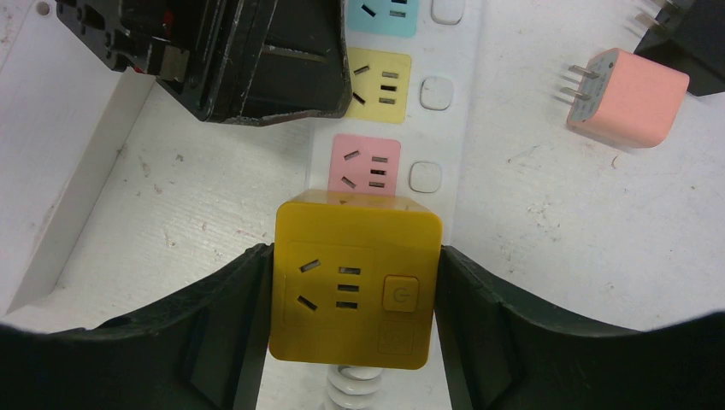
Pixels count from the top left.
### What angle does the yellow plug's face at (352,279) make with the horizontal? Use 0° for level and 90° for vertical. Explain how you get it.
Normal (right, down, forward): (0.02, 0.10, -0.99)
Up: (0.06, 0.11, -0.99)
Result: 2 degrees

